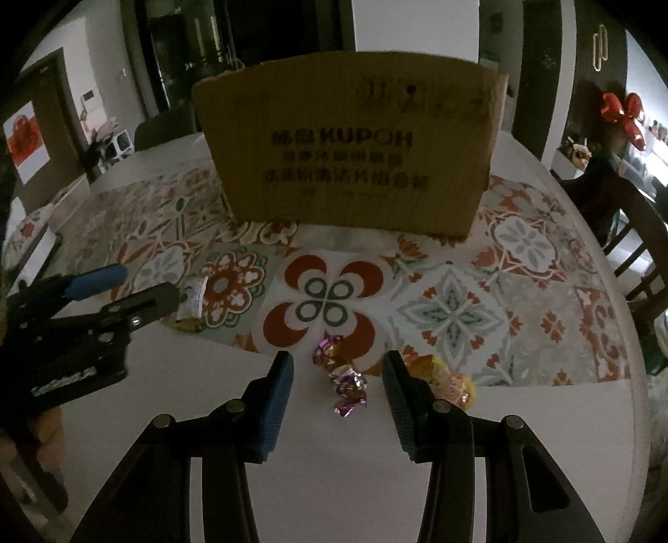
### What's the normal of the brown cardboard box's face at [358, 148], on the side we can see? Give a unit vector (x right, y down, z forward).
[-0.22, 0.76, -0.61]

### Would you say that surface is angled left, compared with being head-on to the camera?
yes

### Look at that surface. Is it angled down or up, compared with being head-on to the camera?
down

